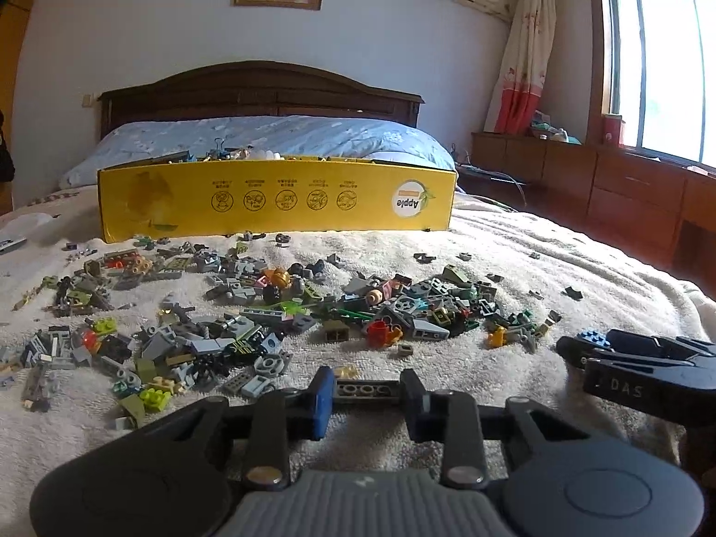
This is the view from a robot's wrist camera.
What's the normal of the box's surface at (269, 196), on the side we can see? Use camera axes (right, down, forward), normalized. x=0.35, y=0.39, z=-0.85
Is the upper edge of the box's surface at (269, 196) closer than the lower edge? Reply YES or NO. YES
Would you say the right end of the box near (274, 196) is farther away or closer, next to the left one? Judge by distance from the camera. farther away
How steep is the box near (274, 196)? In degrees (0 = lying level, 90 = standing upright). 0°
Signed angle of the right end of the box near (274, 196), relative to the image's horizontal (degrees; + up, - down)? 1
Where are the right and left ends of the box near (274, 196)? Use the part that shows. (454, 202) and (98, 208)
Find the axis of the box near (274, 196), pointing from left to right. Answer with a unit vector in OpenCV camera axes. x=0.93, y=-0.05, z=0.37
